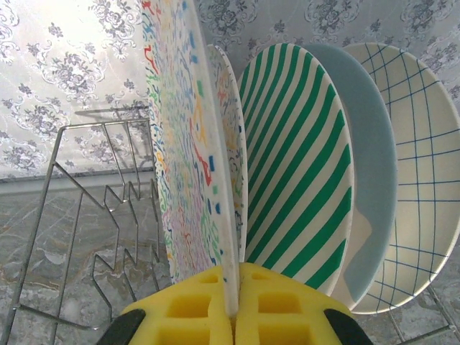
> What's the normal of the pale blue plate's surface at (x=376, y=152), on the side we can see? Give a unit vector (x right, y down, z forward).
x=-0.93, y=-0.02, z=-0.36
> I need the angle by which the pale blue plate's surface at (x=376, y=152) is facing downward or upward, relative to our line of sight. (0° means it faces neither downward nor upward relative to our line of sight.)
upward by 5°
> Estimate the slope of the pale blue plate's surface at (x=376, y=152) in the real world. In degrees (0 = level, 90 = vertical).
75°
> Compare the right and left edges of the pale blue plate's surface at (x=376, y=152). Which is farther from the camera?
the left edge
